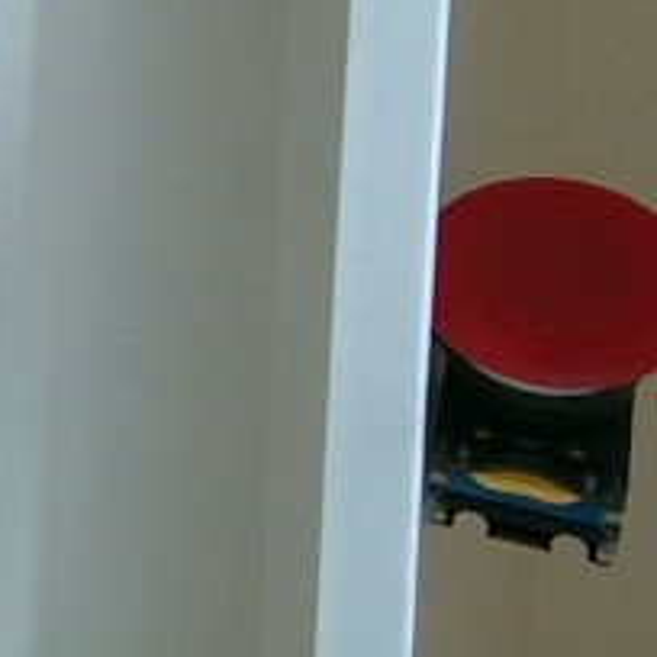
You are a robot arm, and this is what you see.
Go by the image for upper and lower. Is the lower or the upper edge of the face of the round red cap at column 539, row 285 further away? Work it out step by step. Normal (right, down, forward): x=-0.02, y=-0.23, z=-0.97
Result: the upper edge
